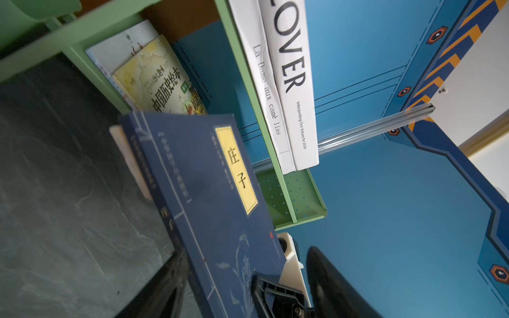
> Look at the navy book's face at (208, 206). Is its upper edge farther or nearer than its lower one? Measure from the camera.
Farther.
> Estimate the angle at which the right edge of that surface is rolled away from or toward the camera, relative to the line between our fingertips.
Away by 60°.
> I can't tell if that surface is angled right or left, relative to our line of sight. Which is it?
Right.
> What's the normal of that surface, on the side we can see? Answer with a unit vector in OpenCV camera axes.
[0.88, -0.32, -0.34]
